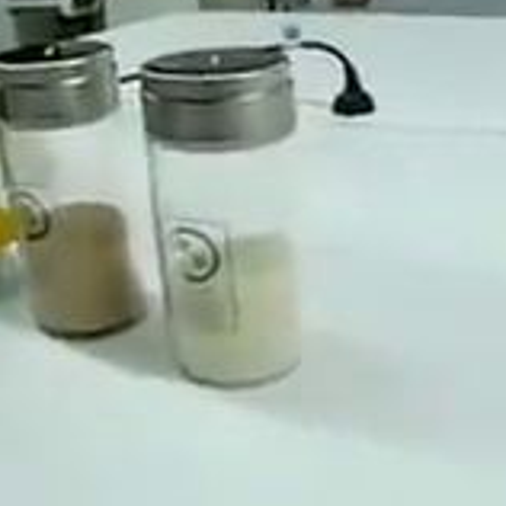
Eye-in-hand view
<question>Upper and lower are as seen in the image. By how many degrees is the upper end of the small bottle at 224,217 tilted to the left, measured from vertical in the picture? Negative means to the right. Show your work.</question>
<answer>Ends: upper 215,48; lower 236,384
Result: 4</answer>
